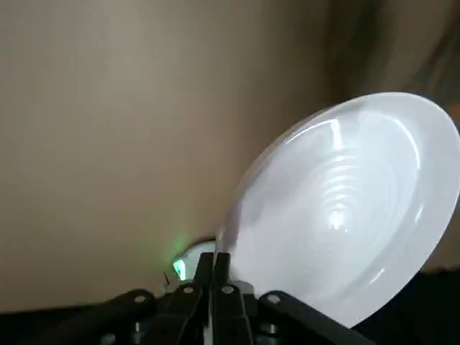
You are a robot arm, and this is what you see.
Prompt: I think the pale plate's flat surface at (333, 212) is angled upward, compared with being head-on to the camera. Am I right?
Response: No.

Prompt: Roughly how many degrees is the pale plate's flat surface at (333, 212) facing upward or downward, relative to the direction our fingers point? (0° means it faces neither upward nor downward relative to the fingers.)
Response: 14° down.

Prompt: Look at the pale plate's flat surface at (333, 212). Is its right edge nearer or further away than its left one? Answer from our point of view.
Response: Further away.

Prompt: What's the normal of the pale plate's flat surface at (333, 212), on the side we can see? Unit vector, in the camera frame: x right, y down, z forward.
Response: (0.27, 0.34, -0.90)

